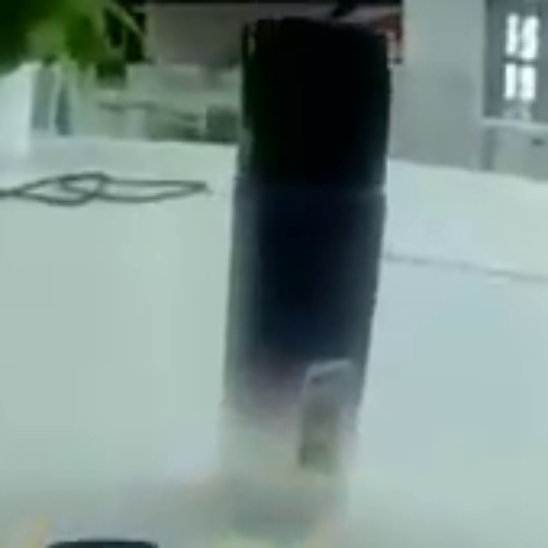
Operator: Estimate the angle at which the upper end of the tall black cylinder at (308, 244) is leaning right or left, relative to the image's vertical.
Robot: right by 4 degrees
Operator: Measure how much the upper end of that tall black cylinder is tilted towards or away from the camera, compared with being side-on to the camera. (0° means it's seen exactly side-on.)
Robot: towards the camera by 14 degrees
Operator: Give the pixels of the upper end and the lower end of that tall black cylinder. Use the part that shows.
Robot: (319, 18) and (285, 469)
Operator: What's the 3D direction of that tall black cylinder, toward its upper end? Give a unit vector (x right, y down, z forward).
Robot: [0.07, -0.96, -0.27]
